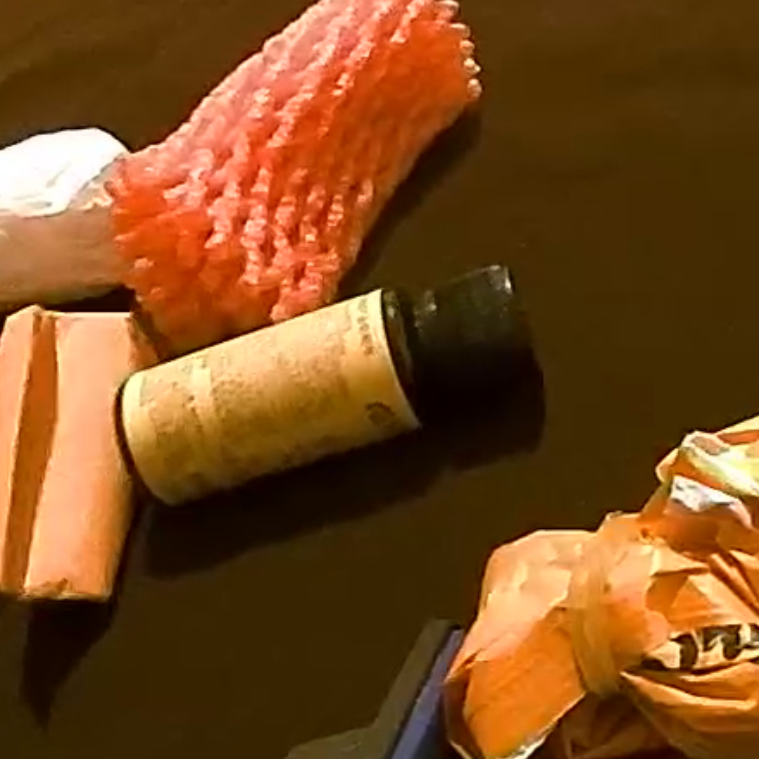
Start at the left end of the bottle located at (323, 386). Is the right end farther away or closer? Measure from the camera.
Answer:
Closer.
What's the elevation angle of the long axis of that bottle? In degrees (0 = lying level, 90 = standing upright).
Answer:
3 degrees.
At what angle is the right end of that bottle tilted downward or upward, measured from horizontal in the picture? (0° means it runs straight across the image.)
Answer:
Up by 19 degrees.
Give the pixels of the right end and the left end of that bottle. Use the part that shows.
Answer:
(524, 319) and (125, 456)
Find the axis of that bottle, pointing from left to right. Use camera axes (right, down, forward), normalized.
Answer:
x=0.94, y=-0.31, z=-0.16
